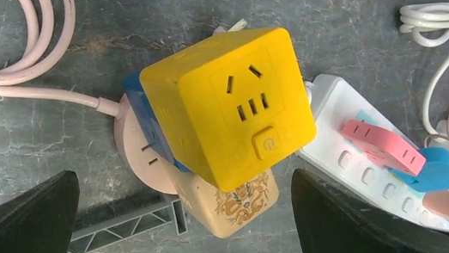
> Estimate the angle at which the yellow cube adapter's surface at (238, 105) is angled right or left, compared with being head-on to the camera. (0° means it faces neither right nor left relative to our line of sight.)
right by 29 deg
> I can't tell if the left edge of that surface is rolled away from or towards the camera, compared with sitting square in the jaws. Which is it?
towards the camera
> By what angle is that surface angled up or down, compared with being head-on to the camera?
down by 8 deg
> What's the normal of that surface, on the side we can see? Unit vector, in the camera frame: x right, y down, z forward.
[0.45, 0.18, -0.88]
